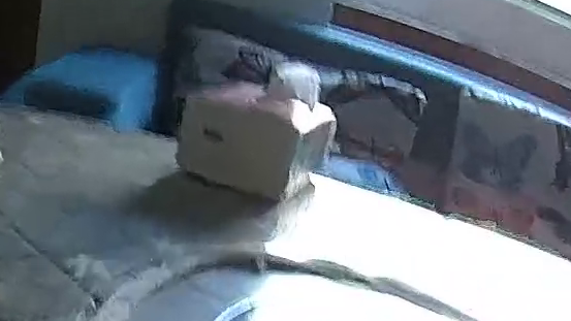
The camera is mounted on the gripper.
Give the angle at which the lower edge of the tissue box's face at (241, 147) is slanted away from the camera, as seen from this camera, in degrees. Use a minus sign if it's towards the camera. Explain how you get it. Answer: Normal (right, down, forward): [-0.22, 0.05, -0.97]
Result: 2
